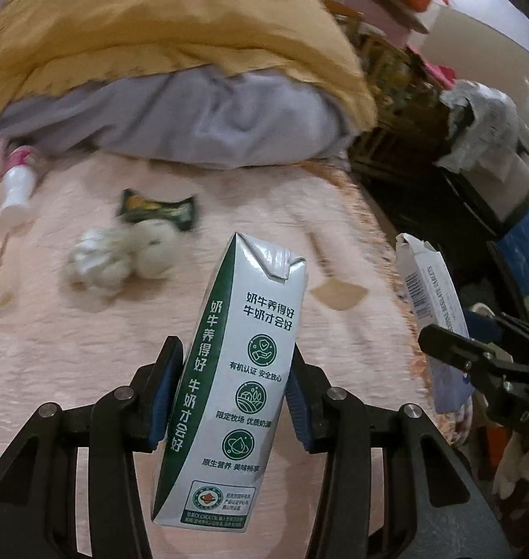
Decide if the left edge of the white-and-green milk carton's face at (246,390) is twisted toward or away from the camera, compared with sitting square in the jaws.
Toward.
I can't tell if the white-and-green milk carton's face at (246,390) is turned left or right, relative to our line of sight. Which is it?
Right.
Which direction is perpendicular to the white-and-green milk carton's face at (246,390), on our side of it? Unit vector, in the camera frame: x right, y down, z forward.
[0.43, -0.33, -0.84]
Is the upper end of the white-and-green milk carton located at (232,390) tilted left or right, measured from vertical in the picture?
Right.
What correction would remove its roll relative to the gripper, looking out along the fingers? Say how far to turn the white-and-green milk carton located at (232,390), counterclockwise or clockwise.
Turn it 19 degrees counterclockwise.
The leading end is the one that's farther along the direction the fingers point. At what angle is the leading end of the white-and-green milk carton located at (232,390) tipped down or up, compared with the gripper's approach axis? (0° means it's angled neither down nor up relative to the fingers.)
50 degrees up.
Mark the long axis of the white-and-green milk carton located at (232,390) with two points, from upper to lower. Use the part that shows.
(270,240) and (188,533)
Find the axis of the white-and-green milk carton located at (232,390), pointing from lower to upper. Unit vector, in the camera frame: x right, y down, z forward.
[0.20, -0.87, 0.45]
